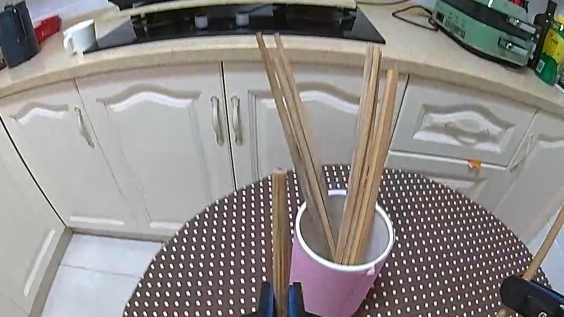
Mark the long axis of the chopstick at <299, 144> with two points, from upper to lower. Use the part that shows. <265, 31> and <330, 259>
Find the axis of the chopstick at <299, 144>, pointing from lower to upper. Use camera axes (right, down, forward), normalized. x=-0.28, y=-0.91, z=-0.30
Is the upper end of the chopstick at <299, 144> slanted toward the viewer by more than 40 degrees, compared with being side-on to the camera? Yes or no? No
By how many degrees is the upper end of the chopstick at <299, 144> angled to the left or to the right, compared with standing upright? 21 degrees left
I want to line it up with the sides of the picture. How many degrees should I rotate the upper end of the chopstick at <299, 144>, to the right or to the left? Turn it 16 degrees right
